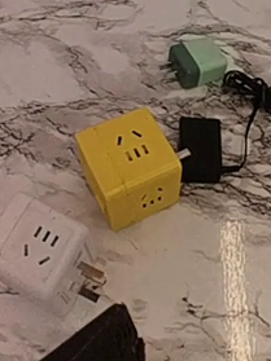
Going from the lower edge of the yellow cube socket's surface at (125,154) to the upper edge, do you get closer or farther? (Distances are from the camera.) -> farther
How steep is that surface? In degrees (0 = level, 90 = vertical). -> 2 degrees
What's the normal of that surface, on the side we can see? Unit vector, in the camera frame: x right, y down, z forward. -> x=-0.02, y=-0.45, z=-0.89
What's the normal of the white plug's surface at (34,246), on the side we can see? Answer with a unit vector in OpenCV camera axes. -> x=-0.01, y=-0.46, z=-0.89
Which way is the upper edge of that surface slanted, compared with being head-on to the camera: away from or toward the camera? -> away
